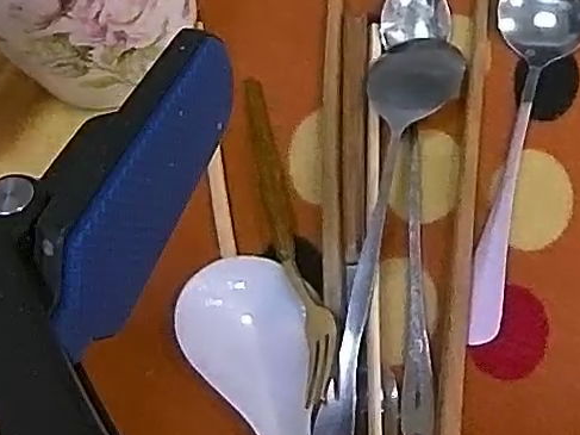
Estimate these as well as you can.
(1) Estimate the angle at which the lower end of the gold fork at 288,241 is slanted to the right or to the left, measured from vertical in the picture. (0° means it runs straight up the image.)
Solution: 16 degrees right
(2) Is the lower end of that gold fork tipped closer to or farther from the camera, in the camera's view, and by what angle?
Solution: 26 degrees closer
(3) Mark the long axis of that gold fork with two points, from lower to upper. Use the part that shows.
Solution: 341,399 and 247,79
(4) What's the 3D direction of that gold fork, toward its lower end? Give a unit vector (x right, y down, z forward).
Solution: [0.21, 0.87, -0.45]
